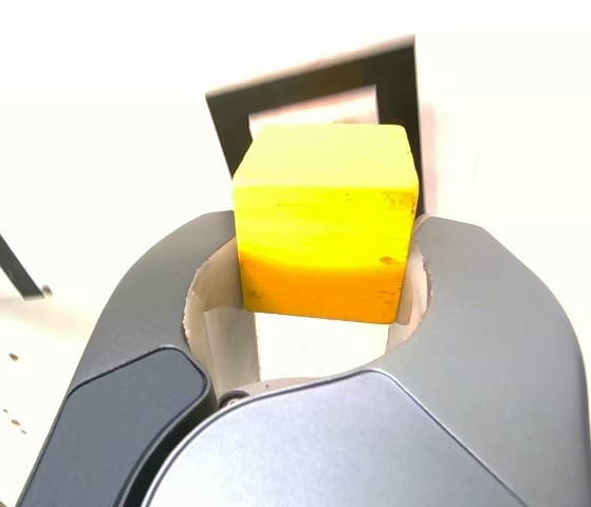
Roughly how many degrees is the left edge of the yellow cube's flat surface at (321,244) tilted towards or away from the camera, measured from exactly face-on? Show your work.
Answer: Normal (right, down, forward): (-0.11, 0.50, -0.86)
Result: Away by 4 degrees
